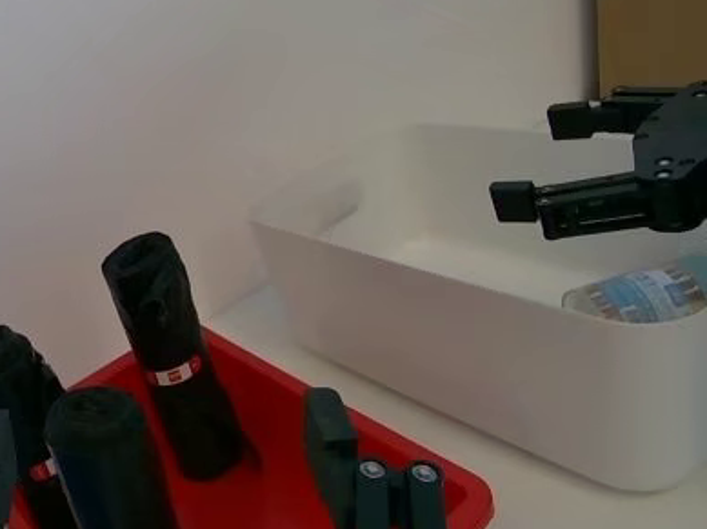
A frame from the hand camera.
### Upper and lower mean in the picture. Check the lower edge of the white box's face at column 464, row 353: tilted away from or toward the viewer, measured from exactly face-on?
away

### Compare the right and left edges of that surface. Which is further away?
left

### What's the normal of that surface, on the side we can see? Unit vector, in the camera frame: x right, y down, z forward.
[-0.64, 0.53, -0.56]

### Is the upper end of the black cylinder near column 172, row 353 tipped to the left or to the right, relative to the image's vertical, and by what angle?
left by 21°

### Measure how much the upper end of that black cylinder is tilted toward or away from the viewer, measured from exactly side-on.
toward by 36°

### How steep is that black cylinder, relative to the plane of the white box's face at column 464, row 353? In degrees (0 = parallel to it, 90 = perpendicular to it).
1°

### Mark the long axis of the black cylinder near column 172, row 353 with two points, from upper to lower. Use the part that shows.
column 130, row 239 and column 218, row 475

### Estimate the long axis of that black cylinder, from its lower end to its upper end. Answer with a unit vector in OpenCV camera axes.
[-0.18, -0.83, -0.53]

